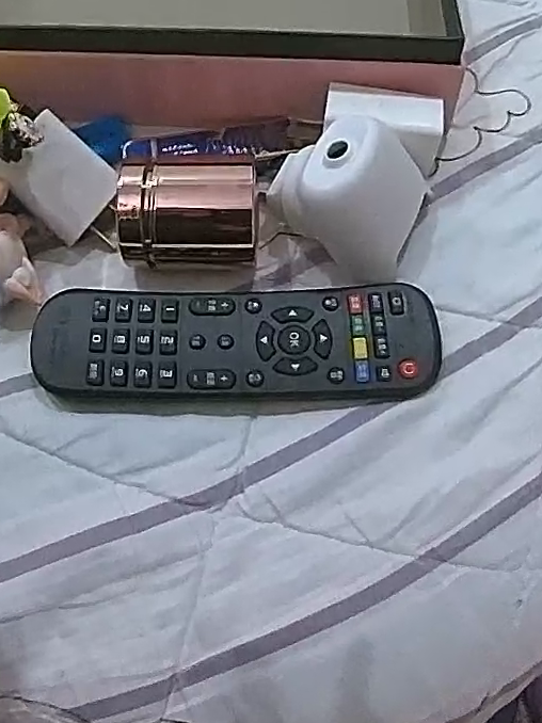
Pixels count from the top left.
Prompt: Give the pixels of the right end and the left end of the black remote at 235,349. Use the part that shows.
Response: 440,340 and 31,340

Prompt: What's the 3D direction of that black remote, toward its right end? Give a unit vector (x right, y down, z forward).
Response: [1.00, -0.01, 0.01]

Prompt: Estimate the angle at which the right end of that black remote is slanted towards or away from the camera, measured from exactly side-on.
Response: towards the camera by 3 degrees

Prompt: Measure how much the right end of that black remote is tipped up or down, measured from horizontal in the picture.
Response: 0 degrees

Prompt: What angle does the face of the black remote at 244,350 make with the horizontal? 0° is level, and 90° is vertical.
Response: 1 degree

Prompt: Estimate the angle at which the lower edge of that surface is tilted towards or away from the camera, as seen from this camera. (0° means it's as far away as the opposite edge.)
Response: towards the camera by 20 degrees

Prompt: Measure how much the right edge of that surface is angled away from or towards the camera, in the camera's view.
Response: towards the camera by 2 degrees

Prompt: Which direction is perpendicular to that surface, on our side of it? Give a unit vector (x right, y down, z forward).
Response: [0.00, -0.32, -0.95]

